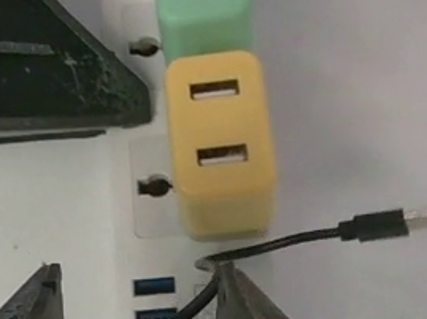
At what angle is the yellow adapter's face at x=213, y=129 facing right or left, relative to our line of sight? 2° left
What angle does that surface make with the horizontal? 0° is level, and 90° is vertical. 3°
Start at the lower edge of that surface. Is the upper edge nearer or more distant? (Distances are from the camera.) more distant
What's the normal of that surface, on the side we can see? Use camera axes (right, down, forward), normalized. [-0.03, -0.30, -0.95]
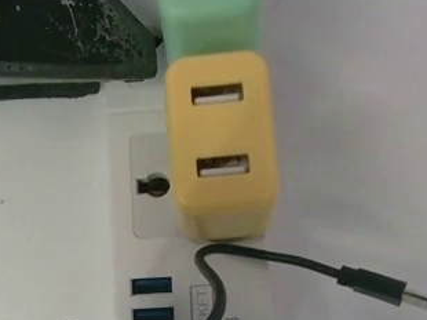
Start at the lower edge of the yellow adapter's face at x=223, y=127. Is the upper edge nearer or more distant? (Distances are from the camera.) more distant
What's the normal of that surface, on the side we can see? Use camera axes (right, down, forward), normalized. [0.03, -0.26, -0.96]
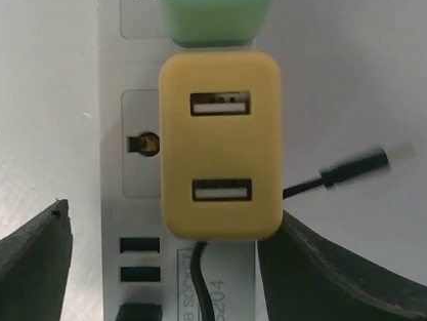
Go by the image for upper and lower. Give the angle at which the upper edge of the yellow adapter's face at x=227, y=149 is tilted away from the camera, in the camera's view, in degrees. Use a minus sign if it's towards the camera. -5
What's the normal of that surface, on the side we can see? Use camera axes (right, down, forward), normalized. [0.06, 0.10, -0.99]
